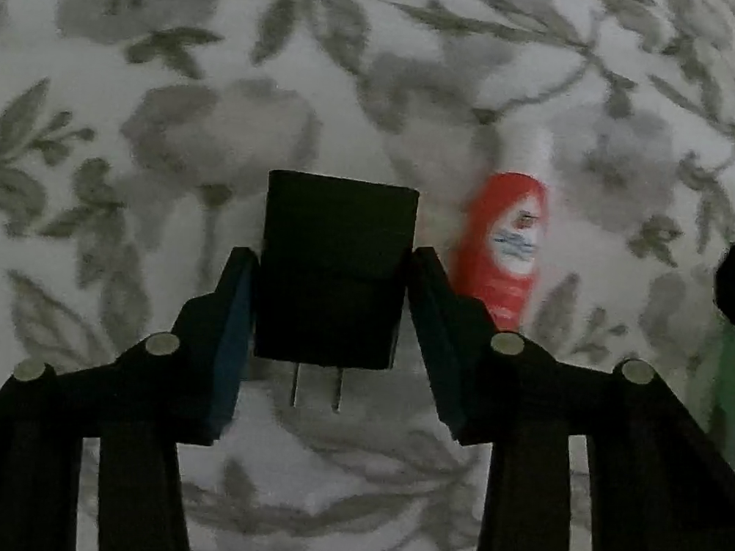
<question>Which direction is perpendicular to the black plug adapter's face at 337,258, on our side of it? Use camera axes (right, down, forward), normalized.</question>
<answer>x=0.16, y=0.12, z=-0.98</answer>
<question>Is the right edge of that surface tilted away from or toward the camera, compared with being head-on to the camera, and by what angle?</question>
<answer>6 degrees away</answer>
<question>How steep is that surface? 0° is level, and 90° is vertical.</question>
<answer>10 degrees</answer>
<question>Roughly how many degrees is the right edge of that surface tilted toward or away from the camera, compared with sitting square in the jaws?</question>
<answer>4 degrees away</answer>
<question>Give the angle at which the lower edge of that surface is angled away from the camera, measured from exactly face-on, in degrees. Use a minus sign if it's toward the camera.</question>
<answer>5</answer>
